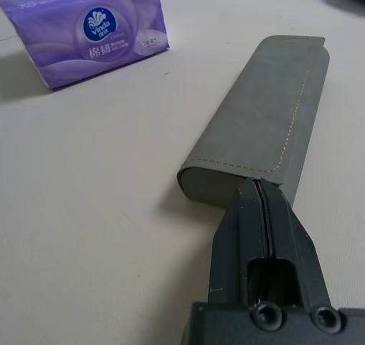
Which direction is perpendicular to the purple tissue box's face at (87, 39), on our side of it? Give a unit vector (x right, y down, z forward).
(0.54, 0.57, -0.63)
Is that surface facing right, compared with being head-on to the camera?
yes
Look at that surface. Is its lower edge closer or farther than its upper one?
farther
